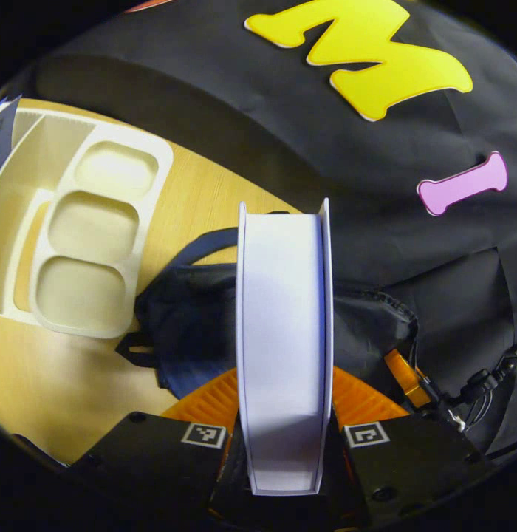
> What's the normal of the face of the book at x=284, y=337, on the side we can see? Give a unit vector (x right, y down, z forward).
(-0.07, -0.19, -0.98)
